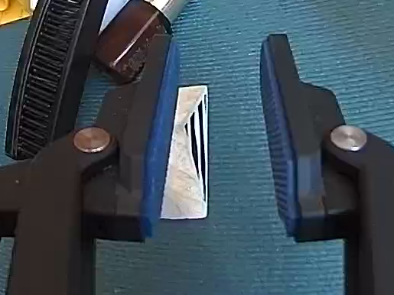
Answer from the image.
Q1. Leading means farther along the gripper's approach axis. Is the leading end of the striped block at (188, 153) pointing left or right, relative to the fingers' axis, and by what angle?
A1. 2° right

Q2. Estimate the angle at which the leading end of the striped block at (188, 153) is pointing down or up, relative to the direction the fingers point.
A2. 31° up

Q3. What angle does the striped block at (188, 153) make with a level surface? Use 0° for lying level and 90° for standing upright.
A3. 1°

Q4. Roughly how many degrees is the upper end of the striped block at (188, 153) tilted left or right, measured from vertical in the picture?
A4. 4° right

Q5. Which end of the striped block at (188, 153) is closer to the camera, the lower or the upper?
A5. Lower

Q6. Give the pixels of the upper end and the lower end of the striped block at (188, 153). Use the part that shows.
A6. (193, 85) and (184, 221)

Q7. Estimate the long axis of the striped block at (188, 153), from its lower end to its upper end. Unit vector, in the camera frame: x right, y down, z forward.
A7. x=0.06, y=-0.95, z=0.30

